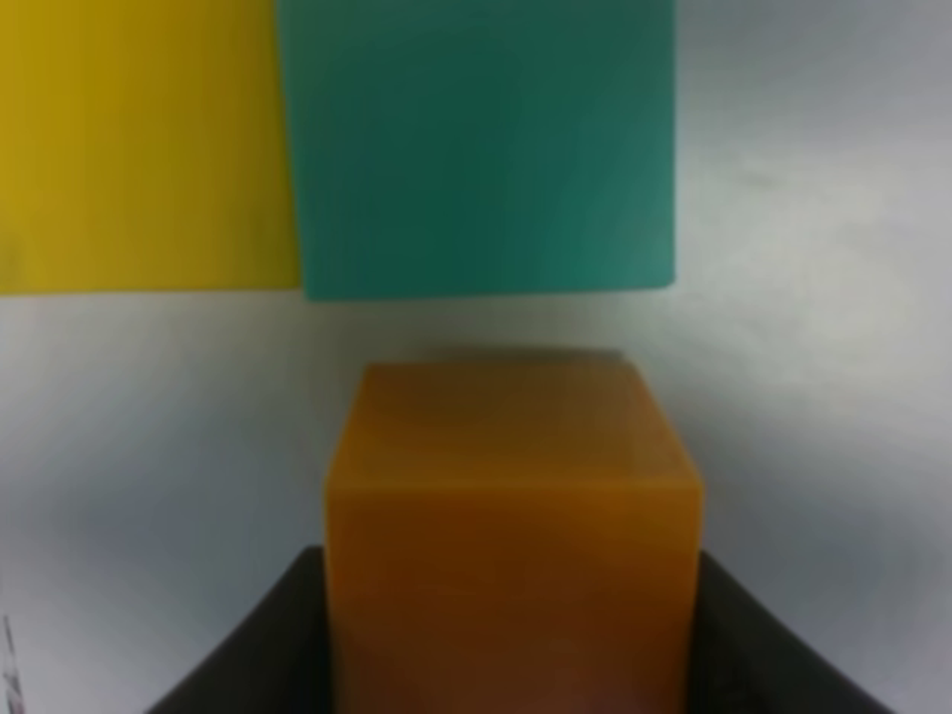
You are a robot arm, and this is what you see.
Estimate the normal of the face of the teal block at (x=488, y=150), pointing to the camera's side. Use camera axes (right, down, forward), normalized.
(-0.10, 0.20, -0.97)
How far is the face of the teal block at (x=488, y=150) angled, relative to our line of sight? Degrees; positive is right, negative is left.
-5
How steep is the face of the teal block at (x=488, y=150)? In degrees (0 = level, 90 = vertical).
4°.
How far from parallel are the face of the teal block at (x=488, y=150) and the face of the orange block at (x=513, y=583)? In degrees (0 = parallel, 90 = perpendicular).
9°.
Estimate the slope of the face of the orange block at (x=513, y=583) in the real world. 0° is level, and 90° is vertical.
8°.
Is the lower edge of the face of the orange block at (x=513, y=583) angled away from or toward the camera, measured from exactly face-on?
Away.
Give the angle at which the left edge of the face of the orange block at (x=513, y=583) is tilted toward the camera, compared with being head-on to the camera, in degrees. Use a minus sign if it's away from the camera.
5
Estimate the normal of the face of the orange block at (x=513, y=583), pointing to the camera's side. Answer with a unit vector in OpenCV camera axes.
(0.04, 0.27, -0.96)
